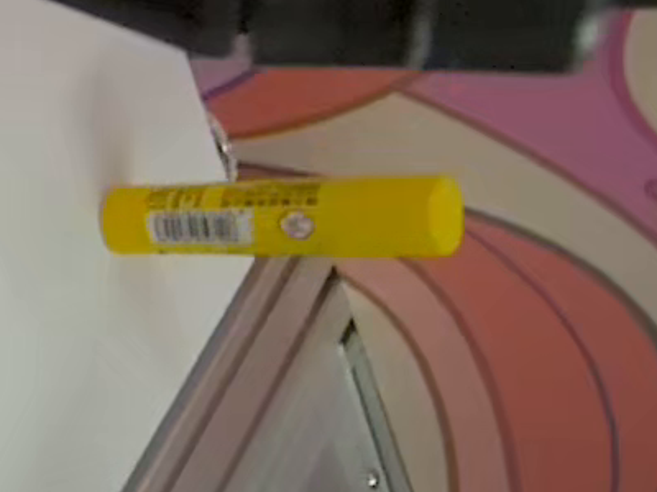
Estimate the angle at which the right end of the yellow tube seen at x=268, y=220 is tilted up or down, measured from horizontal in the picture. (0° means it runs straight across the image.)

up by 1°

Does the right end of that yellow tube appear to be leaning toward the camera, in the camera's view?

yes

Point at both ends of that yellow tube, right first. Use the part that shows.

x=464, y=218 and x=100, y=222

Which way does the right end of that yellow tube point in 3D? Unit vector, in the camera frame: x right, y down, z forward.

[0.96, -0.01, -0.28]

